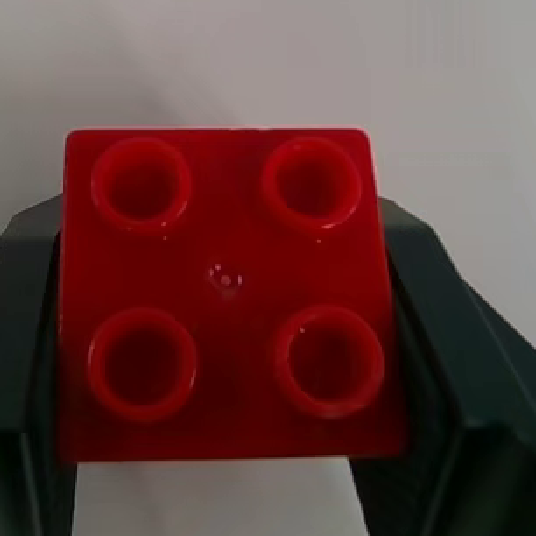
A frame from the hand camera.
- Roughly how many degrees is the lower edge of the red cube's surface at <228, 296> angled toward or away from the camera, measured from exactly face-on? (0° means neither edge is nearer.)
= toward the camera by 5°
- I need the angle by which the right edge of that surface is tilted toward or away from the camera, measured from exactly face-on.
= away from the camera by 6°
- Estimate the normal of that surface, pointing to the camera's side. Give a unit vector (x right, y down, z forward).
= x=0.16, y=-0.12, z=-0.98
